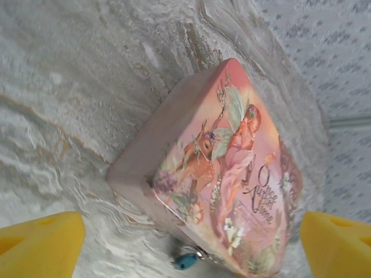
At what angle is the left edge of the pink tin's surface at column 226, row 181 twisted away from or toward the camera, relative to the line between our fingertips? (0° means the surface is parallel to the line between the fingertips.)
Toward by 43 degrees
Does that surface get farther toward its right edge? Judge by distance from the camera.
Yes
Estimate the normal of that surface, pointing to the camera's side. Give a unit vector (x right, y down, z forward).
[0.67, -0.05, -0.74]
